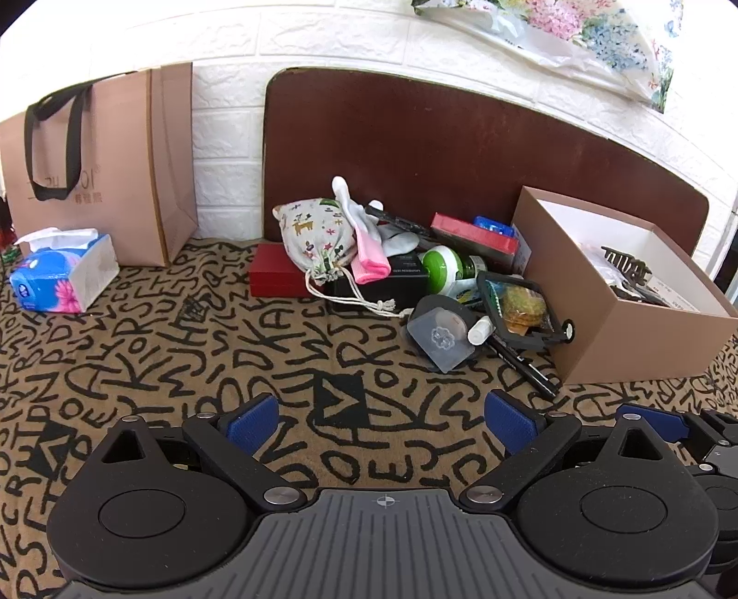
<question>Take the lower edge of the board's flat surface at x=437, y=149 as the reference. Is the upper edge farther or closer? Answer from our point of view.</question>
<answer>Closer.</answer>
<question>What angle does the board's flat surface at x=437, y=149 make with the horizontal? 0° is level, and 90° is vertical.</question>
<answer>87 deg.</answer>
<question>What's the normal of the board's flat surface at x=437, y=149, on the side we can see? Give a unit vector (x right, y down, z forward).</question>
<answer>[0.02, 0.56, -0.83]</answer>
